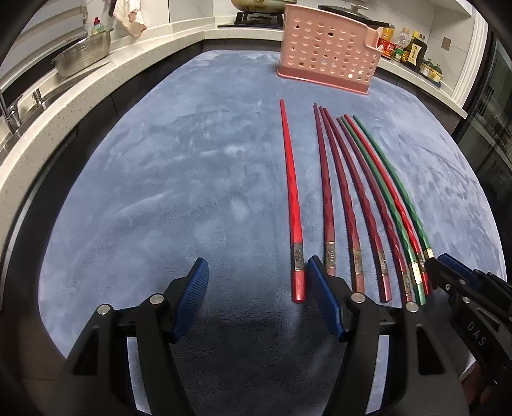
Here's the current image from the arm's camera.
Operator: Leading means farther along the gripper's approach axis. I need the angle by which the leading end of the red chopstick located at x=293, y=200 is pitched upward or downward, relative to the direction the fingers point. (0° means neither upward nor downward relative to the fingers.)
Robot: 42° upward.
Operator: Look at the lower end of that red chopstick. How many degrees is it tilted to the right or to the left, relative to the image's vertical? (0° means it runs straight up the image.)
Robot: 5° to the right.
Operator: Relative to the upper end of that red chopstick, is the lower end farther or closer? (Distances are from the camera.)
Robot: Closer.
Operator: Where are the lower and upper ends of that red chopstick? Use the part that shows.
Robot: x=299, y=302 and x=281, y=99
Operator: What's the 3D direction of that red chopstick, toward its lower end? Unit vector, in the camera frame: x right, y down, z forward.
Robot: [-0.03, 0.84, -0.54]
